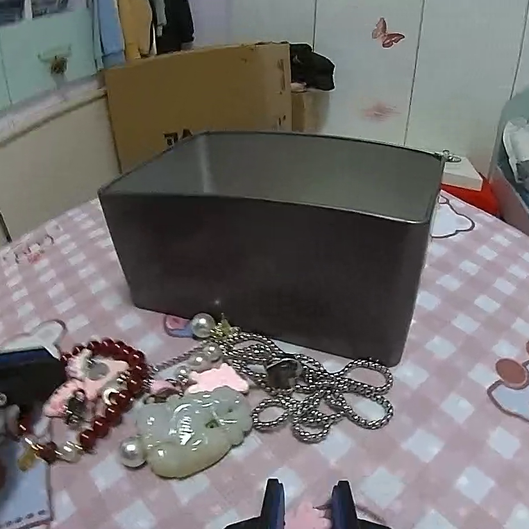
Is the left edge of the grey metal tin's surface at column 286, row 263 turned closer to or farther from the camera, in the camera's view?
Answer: farther
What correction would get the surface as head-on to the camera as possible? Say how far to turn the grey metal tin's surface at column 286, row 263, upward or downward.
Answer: turn it 33 deg up
